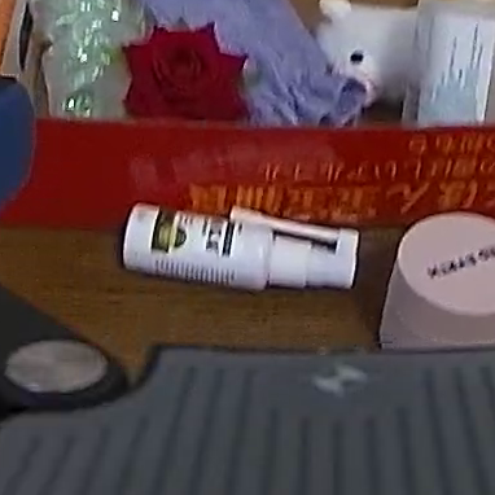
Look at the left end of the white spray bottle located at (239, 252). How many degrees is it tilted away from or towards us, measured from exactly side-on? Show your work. Ends: left (121, 241); right (358, 260)
Axis, right to left (right, down, forward): x=-0.99, y=-0.07, z=-0.10
Result: towards us by 5°
